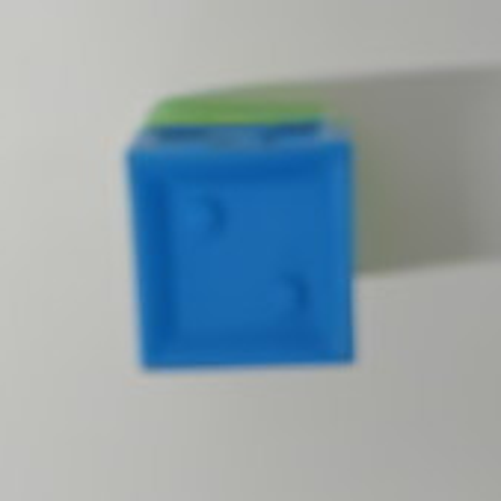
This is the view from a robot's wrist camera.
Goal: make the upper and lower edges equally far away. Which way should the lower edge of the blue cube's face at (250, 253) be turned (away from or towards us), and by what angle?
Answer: turn it 6° towards us
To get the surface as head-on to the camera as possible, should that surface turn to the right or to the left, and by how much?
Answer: 0°
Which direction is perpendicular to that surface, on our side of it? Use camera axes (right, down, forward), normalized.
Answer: x=0.00, y=0.10, z=-1.00
